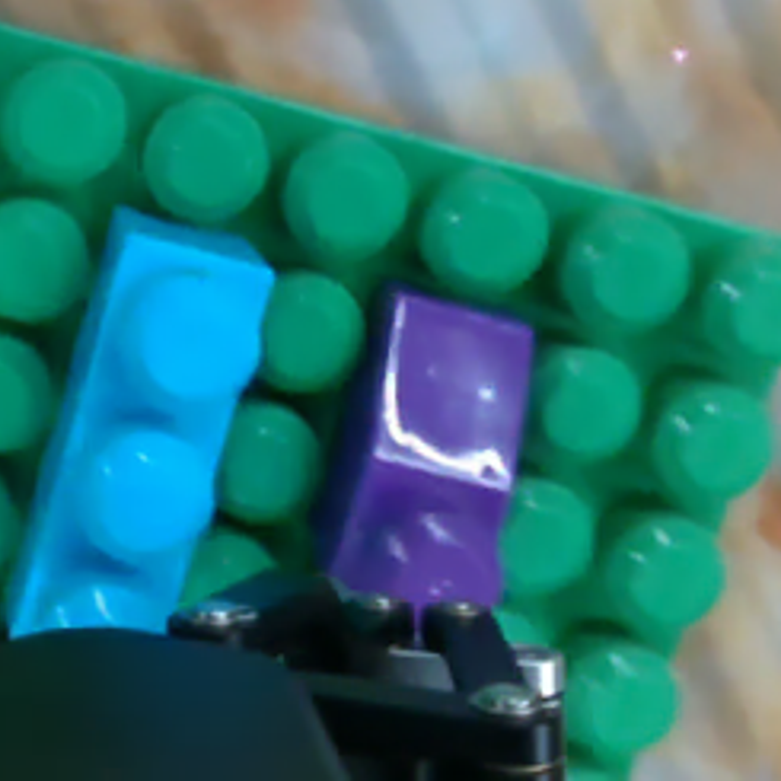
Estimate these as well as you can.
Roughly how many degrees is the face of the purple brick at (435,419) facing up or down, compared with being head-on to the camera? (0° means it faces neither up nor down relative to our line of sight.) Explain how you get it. Normal (right, down, forward): x=0.35, y=-0.08, z=-0.93
Result: up by 4 degrees
